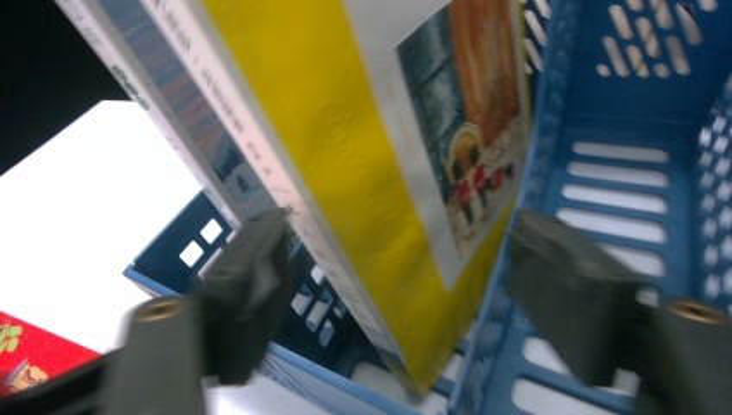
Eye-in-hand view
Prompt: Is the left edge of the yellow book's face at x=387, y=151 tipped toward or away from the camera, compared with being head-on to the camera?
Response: toward the camera

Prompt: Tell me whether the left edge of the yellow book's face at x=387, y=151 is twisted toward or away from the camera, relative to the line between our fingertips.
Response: toward the camera

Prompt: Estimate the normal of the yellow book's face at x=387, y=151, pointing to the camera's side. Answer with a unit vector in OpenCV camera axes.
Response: [0.69, 0.18, -0.70]

